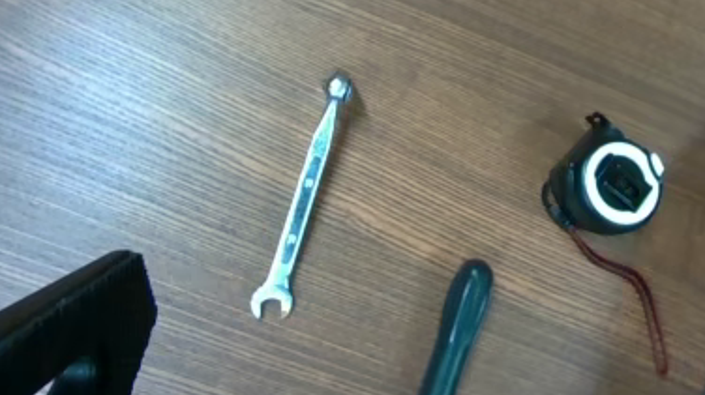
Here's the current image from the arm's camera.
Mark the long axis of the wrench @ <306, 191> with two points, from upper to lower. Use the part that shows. <344, 74> and <265, 320>
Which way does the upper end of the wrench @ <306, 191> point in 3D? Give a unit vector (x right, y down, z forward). (0.27, -0.96, 0.09)
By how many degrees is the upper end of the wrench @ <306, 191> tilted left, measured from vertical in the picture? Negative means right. -18
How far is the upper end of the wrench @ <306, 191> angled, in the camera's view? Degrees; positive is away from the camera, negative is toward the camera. 5
